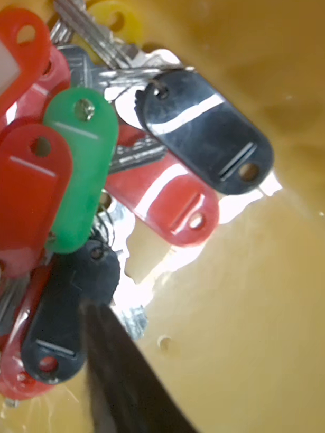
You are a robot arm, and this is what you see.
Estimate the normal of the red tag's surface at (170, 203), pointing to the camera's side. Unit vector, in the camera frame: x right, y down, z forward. (0.33, 0.30, -0.90)
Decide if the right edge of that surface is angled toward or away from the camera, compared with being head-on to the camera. away
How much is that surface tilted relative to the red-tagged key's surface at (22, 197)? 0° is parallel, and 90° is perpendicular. 7 degrees
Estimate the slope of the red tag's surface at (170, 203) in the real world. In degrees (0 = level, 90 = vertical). 3 degrees
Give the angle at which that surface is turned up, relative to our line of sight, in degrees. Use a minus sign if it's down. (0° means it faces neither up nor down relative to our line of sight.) -17
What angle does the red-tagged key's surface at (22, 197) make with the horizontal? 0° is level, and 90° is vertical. 6 degrees
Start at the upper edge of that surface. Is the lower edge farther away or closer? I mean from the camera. farther away
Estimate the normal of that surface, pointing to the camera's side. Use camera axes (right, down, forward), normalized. (0.25, 0.39, -0.88)
